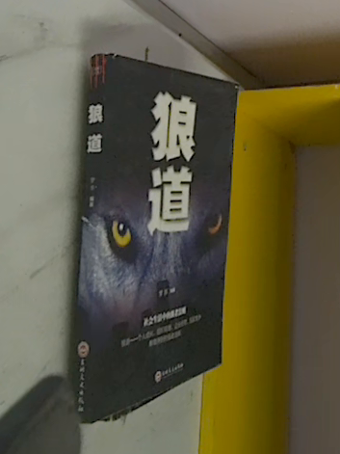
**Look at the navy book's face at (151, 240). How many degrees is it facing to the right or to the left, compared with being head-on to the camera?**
52° to the right.

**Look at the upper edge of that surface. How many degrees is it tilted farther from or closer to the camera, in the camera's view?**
5° closer to the camera.

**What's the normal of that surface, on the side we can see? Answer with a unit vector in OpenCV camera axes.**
[0.81, 0.04, -0.59]

